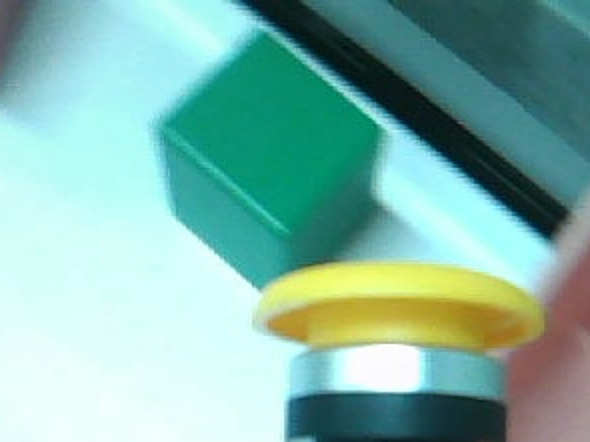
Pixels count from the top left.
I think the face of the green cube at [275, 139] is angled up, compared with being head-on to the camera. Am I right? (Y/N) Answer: Y
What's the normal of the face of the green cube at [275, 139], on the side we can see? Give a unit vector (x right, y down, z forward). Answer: (0.06, -0.46, -0.89)
